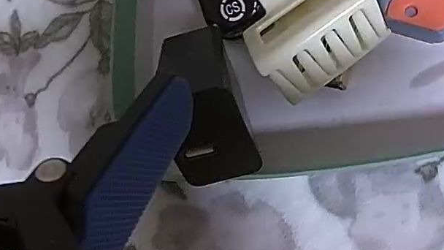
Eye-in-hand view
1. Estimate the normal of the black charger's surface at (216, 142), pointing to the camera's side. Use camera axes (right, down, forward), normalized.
x=0.04, y=0.63, z=-0.77
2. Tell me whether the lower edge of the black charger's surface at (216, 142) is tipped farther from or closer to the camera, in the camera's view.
Farther
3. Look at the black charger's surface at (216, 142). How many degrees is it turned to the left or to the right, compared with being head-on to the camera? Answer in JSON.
{"direction": "right", "degrees": 3}
